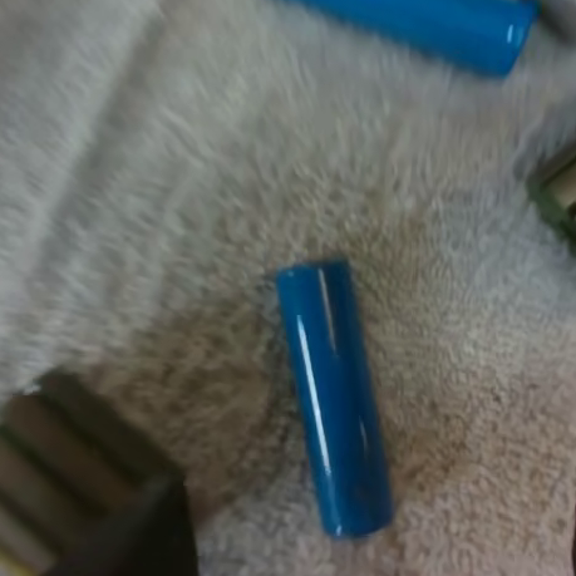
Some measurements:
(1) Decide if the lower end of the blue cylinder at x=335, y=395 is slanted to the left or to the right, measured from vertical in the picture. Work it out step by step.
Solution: Ends: lower x=362, y=536; upper x=310, y=263
Result: to the right
